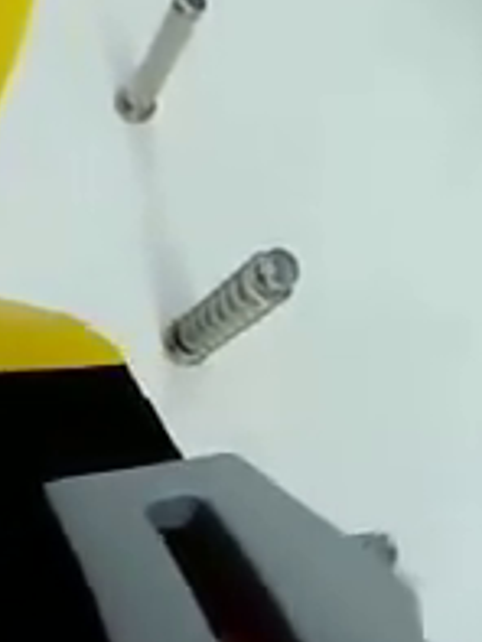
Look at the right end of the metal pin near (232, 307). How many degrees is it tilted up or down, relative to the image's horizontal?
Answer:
Up by 38°
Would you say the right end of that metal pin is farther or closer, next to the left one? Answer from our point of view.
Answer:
Closer
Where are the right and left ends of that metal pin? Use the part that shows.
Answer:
(293, 257) and (169, 354)
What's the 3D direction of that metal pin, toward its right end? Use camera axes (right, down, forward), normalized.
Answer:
x=0.50, y=-0.35, z=-0.80
